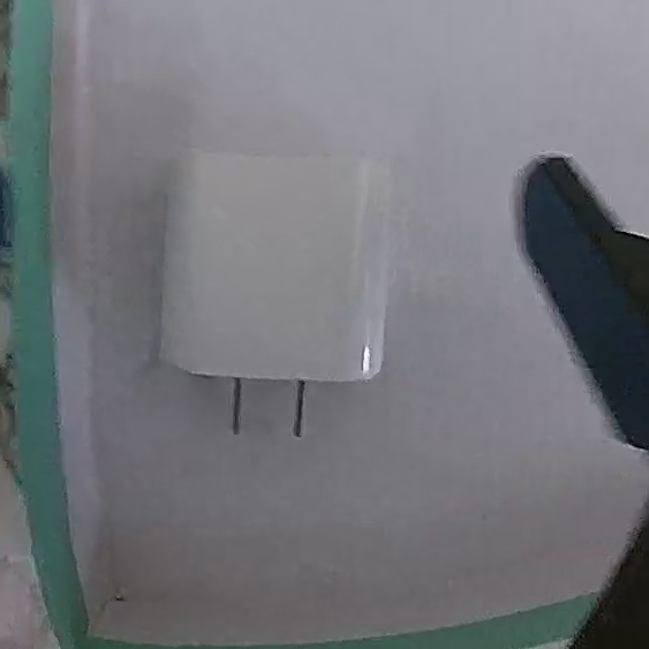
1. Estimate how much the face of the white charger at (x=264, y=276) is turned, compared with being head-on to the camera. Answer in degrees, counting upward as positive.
-6
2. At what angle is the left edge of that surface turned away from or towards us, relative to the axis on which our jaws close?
0°
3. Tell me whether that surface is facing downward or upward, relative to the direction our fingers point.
upward
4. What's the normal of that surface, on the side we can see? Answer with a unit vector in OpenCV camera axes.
x=0.11, y=0.17, z=-0.98
